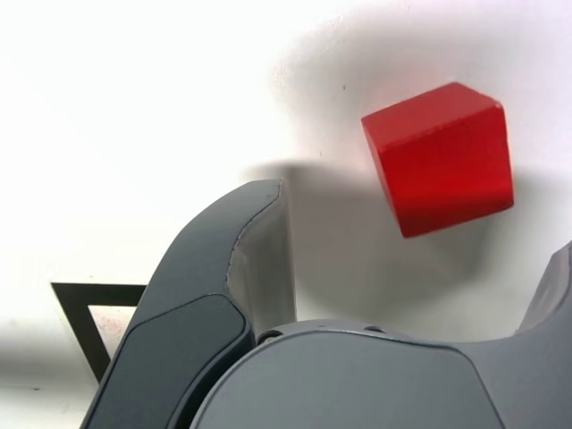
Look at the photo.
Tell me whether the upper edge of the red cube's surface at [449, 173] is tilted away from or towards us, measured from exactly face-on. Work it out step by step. Normal (right, down, forward): (-0.07, 0.47, -0.88)
Result: towards
